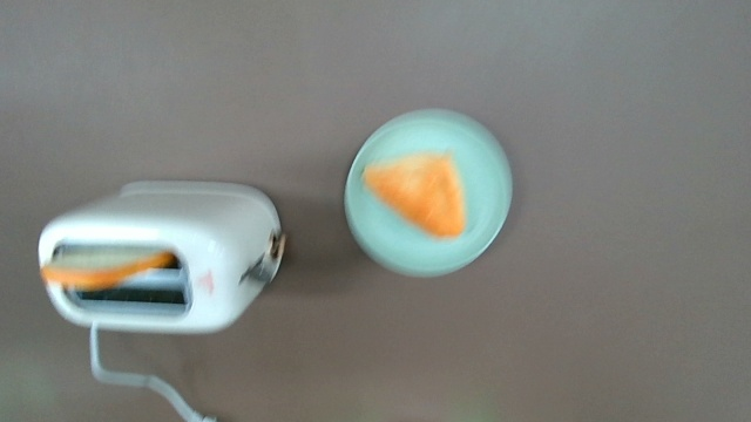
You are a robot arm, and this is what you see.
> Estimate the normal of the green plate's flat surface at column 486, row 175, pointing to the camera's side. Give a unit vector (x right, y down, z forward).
x=-0.13, y=0.22, z=-0.97
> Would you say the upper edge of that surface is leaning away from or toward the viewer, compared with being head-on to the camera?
Toward
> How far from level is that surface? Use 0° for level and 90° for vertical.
3 degrees
